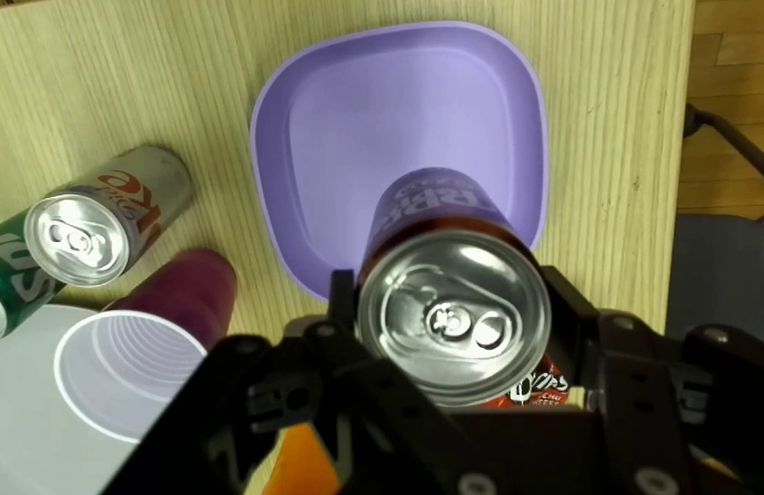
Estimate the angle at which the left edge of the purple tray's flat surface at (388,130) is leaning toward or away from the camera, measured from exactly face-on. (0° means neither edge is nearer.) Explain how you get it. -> Normal (right, down, forward): [0.02, 0.39, -0.92]
Result: 2° toward the camera
